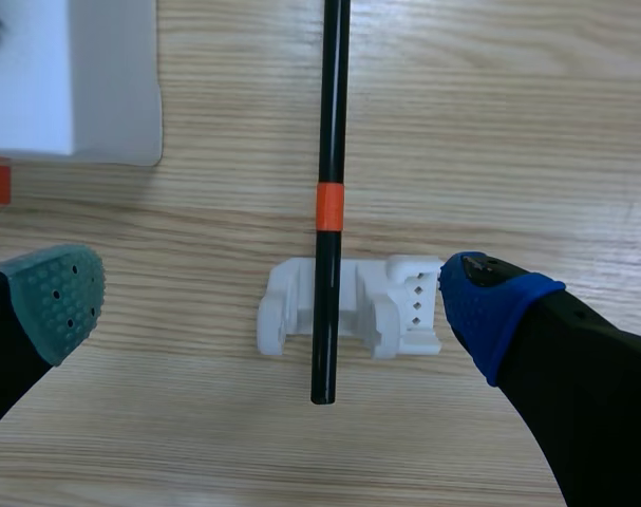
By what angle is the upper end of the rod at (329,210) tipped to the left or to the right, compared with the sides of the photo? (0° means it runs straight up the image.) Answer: 2 degrees right
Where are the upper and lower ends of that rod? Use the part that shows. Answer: (337,0) and (322,404)
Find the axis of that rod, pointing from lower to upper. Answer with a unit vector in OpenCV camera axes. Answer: x=0.03, y=-1.00, z=-0.09
